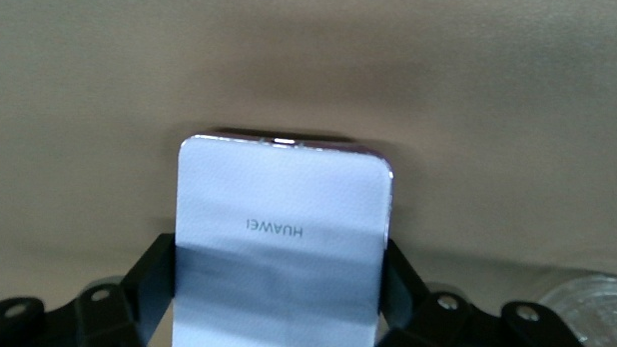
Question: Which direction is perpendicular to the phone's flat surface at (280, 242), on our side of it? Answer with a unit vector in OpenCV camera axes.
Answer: [-0.12, 0.24, -0.96]

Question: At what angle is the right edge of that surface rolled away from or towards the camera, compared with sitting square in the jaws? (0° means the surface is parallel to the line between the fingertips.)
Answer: towards by 8 degrees

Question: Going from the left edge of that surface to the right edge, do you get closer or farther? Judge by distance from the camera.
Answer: closer

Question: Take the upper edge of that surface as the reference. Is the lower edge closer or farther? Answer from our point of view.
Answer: farther

